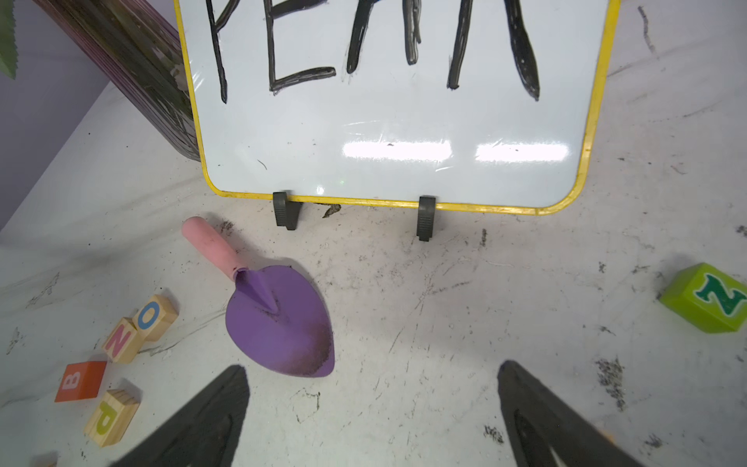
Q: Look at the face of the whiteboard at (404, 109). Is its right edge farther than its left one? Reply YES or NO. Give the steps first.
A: Normal (right, down, forward): x=-0.31, y=0.24, z=-0.92
Result: NO
